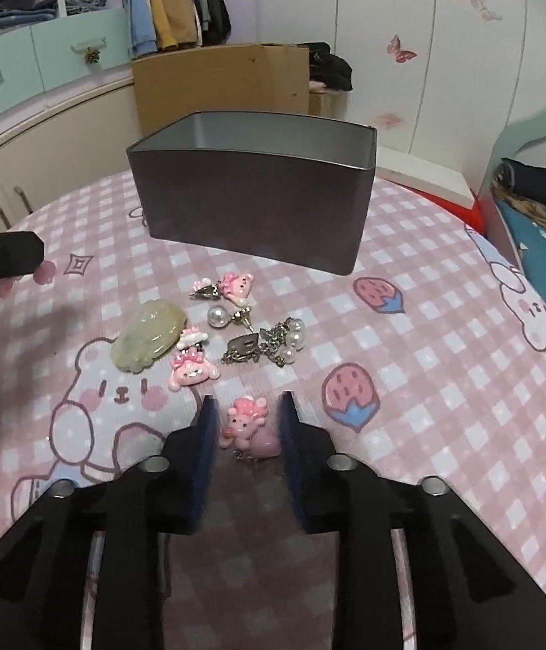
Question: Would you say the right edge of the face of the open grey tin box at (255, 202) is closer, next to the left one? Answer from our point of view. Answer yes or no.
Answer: yes

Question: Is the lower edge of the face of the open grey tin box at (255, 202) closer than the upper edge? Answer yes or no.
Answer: no

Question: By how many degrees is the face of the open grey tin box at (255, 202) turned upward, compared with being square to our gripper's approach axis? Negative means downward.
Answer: -41

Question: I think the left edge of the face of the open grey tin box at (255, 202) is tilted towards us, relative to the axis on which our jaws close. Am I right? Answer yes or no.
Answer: no

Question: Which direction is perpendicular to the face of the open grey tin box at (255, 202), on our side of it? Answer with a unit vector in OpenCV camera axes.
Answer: [-0.30, 0.76, -0.58]

